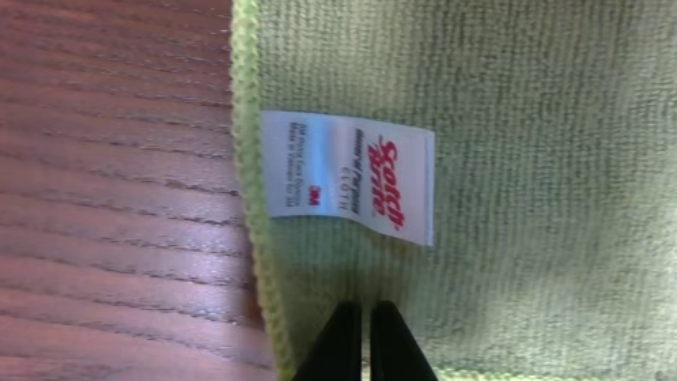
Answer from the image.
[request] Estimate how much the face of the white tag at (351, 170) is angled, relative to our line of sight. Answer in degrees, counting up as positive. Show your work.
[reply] Normal (right, down, forward): x=-0.04, y=0.22, z=-0.97
Result: -10
